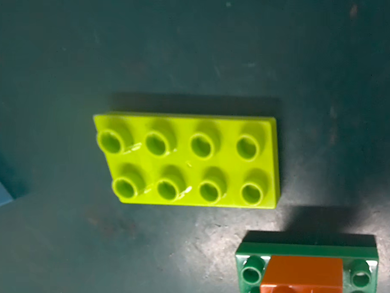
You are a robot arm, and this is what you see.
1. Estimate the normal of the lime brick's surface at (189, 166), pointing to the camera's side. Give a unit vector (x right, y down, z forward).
x=-0.42, y=0.20, z=-0.88
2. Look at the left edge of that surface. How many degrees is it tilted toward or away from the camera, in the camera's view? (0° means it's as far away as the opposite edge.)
27° away
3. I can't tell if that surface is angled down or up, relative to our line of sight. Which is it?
Down
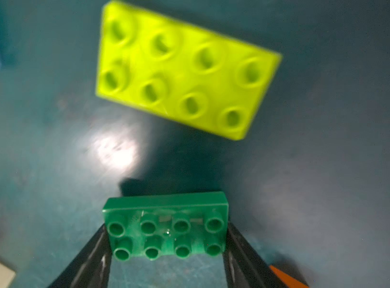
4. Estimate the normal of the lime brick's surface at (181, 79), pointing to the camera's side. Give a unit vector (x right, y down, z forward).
x=0.07, y=0.33, z=-0.94
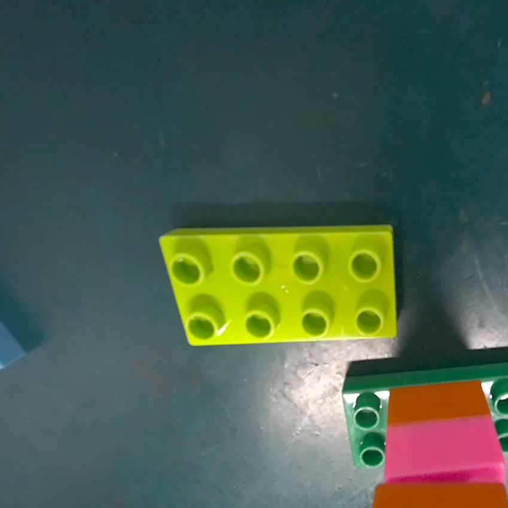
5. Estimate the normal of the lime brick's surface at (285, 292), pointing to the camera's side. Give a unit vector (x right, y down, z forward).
x=-0.34, y=0.19, z=-0.92
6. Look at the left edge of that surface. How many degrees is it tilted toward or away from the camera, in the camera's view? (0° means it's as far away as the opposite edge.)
17° away
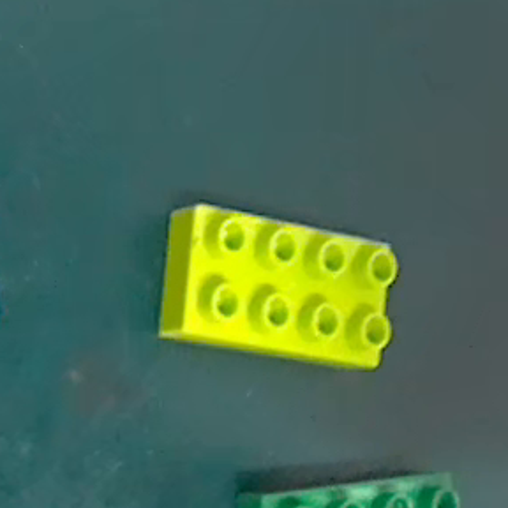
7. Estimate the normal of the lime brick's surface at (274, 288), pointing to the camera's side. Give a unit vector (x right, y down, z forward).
x=0.70, y=-0.11, z=-0.71
